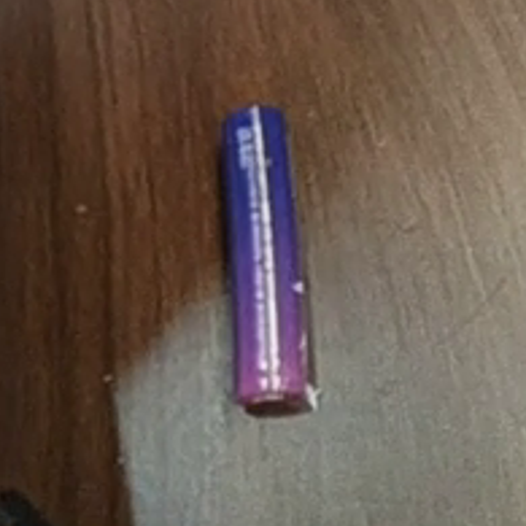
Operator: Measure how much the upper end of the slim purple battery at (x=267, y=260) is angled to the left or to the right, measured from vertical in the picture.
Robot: 5 degrees to the left
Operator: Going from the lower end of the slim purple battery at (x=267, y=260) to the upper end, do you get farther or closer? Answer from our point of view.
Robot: farther
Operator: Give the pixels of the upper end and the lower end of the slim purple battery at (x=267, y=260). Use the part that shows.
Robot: (x=249, y=107) and (x=275, y=415)
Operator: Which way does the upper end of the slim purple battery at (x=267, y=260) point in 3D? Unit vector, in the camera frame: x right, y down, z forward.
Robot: (-0.10, -0.95, 0.30)
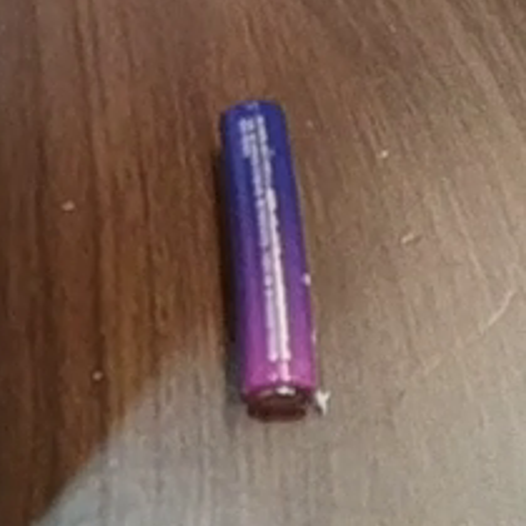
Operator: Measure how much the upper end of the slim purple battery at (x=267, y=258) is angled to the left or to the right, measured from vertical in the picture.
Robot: 6 degrees to the left
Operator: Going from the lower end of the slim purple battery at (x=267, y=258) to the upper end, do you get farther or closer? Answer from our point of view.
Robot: farther
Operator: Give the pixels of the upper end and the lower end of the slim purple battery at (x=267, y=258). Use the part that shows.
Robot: (x=246, y=101) and (x=278, y=416)
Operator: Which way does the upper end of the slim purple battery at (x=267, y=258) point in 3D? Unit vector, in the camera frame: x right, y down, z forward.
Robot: (-0.09, -0.88, 0.46)
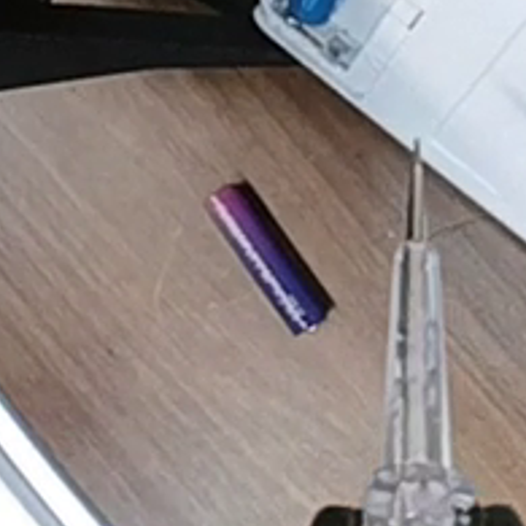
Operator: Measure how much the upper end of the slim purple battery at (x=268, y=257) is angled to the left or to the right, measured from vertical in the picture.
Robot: 35 degrees to the left
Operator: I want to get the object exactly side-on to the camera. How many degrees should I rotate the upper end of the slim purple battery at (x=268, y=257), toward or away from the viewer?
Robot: turn it 1 degree away from the viewer
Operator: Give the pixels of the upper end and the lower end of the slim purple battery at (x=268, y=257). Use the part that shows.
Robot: (x=221, y=188) and (x=317, y=326)
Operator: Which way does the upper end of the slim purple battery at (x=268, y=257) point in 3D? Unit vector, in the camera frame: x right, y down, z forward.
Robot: (-0.57, -0.82, -0.01)
